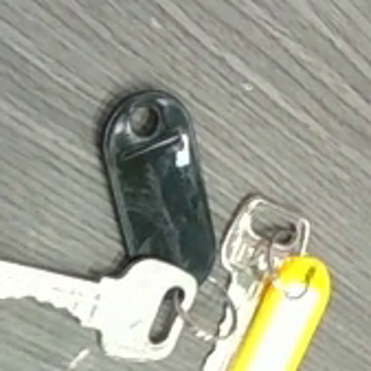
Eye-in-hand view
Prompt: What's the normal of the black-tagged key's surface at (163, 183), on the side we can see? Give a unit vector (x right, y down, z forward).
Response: x=0.57, y=0.15, z=-0.81

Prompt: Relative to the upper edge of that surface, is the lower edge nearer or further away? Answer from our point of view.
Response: further away

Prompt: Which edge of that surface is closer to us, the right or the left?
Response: the left edge

